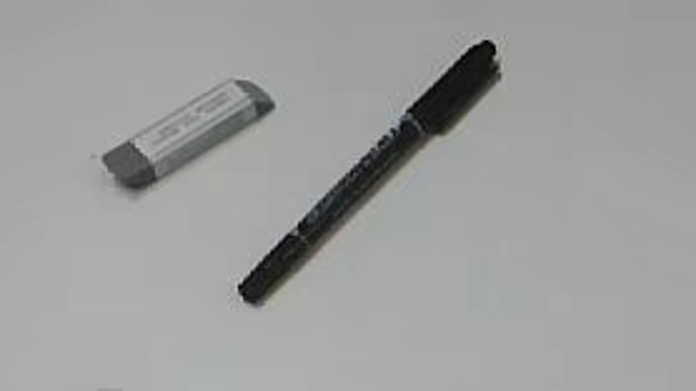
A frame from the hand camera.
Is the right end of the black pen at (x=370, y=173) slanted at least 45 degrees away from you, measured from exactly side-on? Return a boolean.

false

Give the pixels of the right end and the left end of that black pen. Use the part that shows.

(x=497, y=49) and (x=242, y=297)

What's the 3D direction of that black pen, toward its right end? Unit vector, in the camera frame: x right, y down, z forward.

[0.66, -0.64, 0.40]

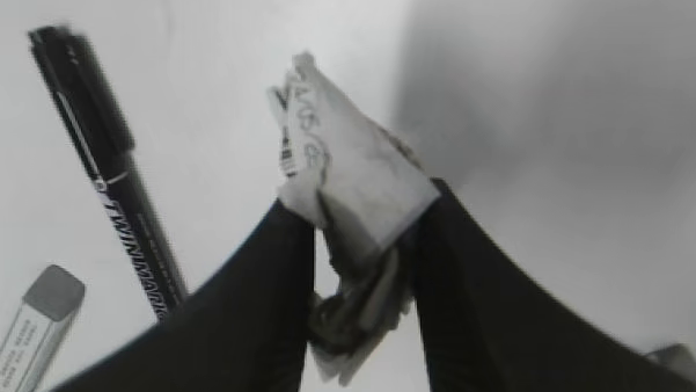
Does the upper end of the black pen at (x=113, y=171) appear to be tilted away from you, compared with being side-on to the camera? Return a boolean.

false

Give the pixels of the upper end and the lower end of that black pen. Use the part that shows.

(x=51, y=25) and (x=172, y=312)

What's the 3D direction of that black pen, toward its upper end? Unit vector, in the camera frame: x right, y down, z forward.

[-0.27, -0.88, -0.39]

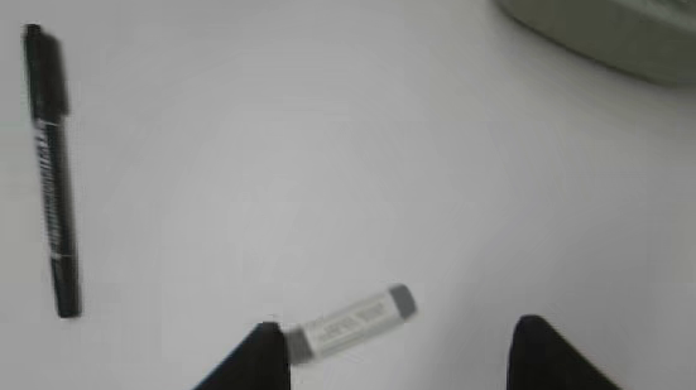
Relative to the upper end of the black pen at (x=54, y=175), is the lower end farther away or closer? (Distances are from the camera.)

closer

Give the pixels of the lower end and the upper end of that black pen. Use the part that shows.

(x=68, y=317) and (x=40, y=25)

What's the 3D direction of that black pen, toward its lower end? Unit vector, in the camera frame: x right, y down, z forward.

[0.14, 0.97, -0.19]

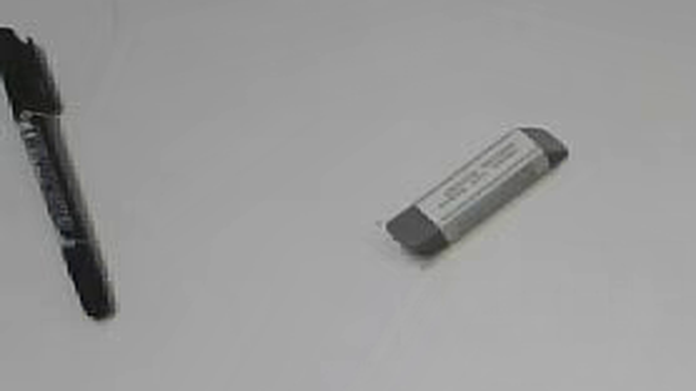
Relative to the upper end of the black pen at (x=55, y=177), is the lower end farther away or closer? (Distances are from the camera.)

closer

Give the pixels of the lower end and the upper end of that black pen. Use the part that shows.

(x=100, y=319) and (x=9, y=27)

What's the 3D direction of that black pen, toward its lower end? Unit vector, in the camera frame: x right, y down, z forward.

[0.29, 0.70, -0.66]

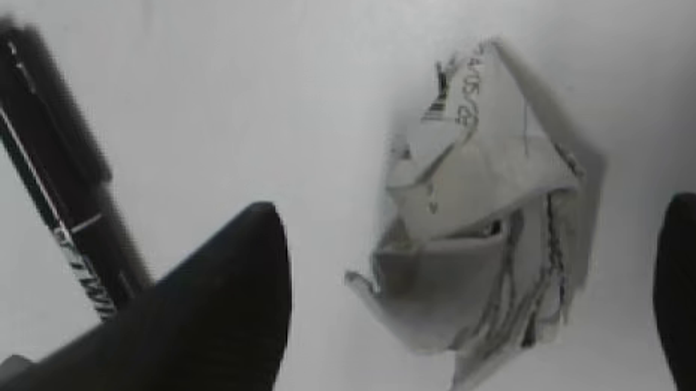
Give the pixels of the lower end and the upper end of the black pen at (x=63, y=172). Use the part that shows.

(x=121, y=312) and (x=3, y=26)

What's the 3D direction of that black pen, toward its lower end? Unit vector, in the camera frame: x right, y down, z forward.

[0.33, 0.92, 0.22]

